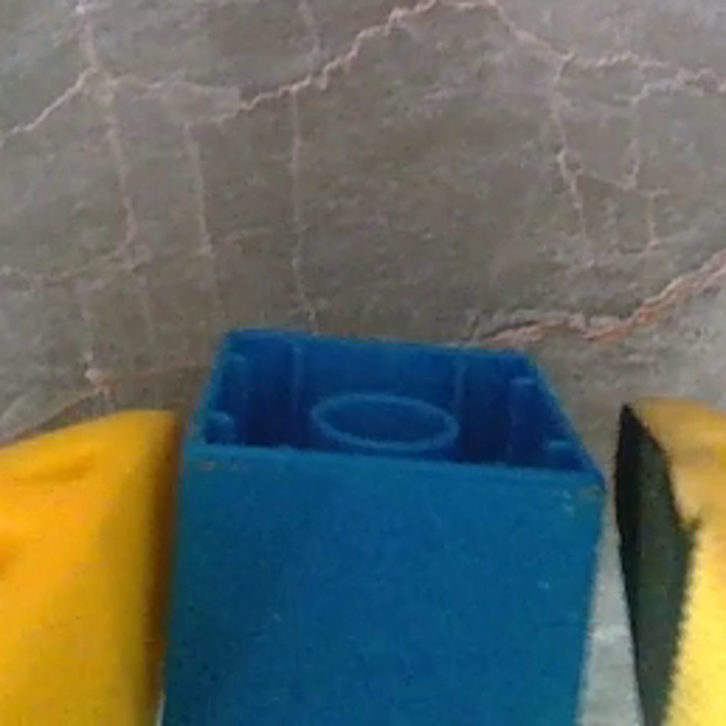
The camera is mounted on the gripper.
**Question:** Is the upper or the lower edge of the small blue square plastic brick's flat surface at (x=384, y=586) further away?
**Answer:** The lower edge

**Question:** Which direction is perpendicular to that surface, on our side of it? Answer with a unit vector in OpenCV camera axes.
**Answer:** [-0.03, 0.29, -0.96]

